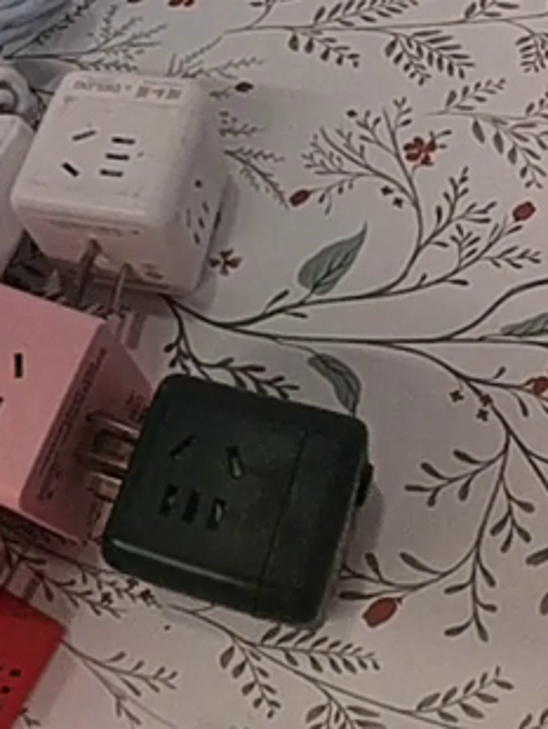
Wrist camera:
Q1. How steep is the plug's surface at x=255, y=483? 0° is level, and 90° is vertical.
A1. 0 degrees.

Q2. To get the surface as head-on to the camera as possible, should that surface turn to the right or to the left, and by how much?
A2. Turn it 7 degrees right.

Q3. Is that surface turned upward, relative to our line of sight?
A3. Yes.

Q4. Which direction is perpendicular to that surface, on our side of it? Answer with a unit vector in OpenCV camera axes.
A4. [-0.10, -0.37, -0.93]

